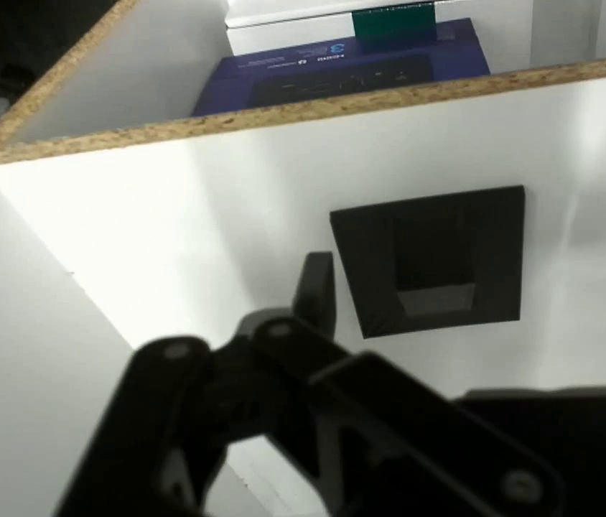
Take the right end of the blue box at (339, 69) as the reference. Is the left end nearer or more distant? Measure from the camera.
More distant
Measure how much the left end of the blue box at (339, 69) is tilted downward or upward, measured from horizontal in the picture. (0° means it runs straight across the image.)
Down by 9°
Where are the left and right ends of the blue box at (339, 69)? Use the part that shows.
(186, 92) and (486, 46)
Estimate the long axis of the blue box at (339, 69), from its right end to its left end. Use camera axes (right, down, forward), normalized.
(-0.96, 0.12, 0.26)
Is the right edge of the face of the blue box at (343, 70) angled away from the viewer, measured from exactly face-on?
Nope
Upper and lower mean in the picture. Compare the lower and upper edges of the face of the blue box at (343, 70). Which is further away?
Upper
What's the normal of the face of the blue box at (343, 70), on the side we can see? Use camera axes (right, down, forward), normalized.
(-0.27, -0.71, -0.65)
